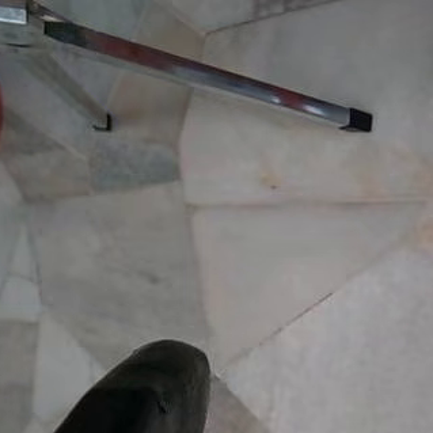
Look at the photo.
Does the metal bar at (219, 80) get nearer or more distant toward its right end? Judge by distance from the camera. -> more distant
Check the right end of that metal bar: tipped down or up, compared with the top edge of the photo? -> down
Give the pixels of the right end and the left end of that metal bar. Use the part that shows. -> (372, 124) and (37, 28)
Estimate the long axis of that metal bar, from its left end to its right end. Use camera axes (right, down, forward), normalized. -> x=0.92, y=0.10, z=0.38
